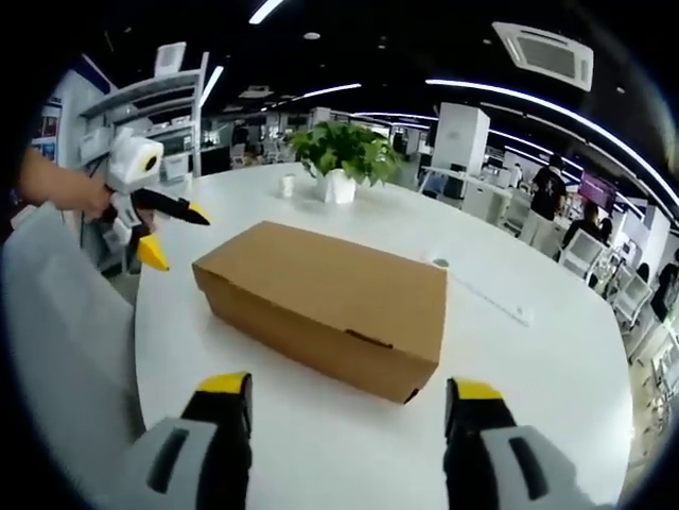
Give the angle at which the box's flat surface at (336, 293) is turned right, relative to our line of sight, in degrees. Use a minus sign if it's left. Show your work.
Normal (right, down, forward): (0.07, -0.86, -0.50)
Result: 5

